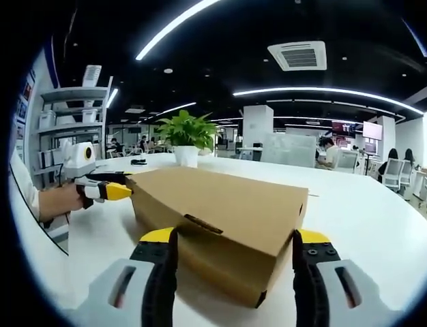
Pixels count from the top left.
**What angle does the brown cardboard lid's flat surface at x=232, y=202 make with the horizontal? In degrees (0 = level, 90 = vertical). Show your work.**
Normal (right, down, forward): [-0.01, -0.98, -0.17]
Up: [0.01, -0.99, -0.16]
Result: 1°

